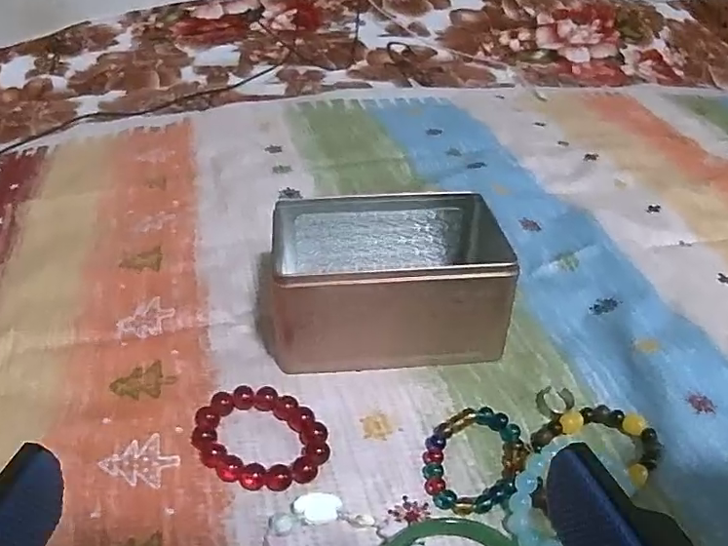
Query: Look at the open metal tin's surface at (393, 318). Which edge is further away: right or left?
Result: right
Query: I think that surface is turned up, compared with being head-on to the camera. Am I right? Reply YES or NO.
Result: NO
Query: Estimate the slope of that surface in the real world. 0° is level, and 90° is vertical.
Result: 88°
